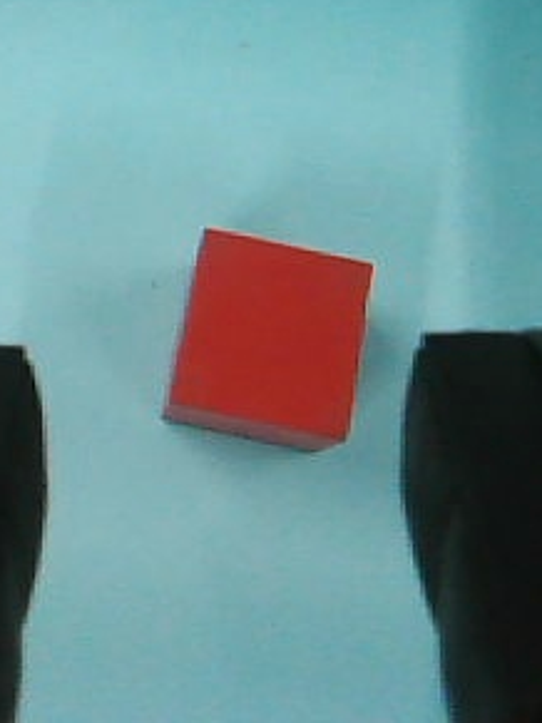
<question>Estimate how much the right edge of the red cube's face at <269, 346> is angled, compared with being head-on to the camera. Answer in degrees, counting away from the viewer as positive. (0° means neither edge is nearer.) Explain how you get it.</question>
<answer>Normal (right, down, forward): x=0.13, y=-0.11, z=-0.99
Result: 8</answer>
